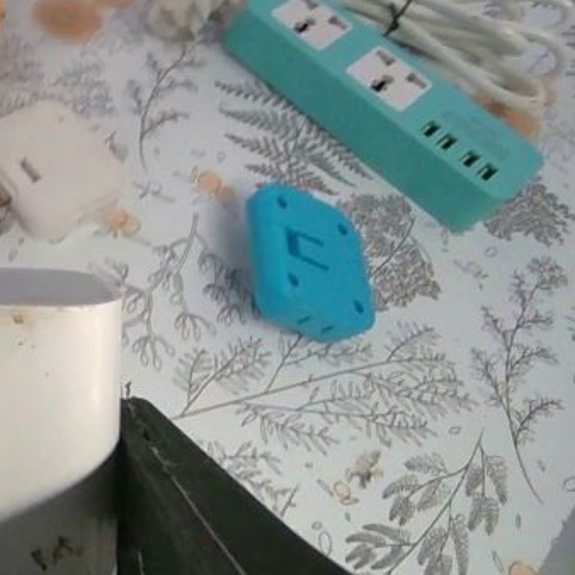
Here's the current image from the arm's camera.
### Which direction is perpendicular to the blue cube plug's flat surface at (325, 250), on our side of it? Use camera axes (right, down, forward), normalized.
x=0.67, y=-0.42, z=-0.61

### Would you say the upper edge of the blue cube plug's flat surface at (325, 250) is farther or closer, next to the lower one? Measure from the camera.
farther

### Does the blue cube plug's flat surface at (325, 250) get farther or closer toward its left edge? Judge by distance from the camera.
closer

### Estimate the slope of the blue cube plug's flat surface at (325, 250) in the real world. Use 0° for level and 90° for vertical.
15°

